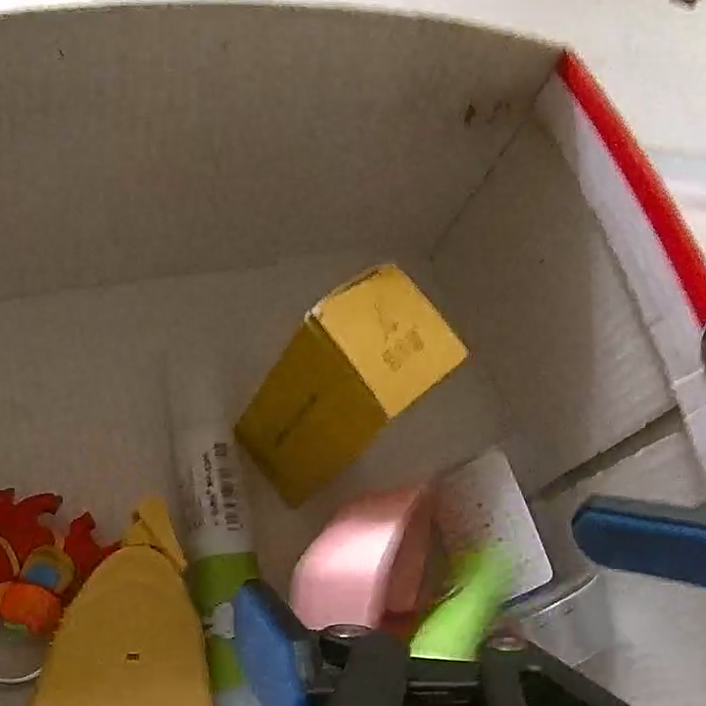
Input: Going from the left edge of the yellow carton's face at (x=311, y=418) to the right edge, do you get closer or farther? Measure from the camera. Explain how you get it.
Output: Normal (right, down, forward): x=-0.65, y=0.49, z=-0.59
Result: Closer
